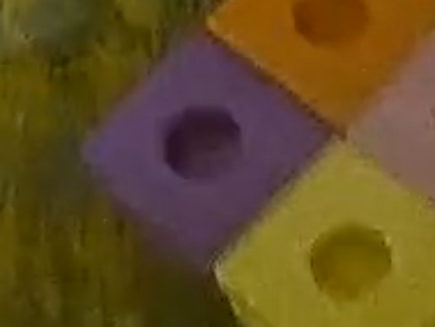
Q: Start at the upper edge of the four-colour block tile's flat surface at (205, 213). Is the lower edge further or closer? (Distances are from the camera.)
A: closer
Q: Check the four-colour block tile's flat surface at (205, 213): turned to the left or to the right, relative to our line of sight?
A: left
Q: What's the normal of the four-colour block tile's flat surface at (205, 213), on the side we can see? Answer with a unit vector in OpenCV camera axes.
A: x=-0.17, y=-0.33, z=-0.93
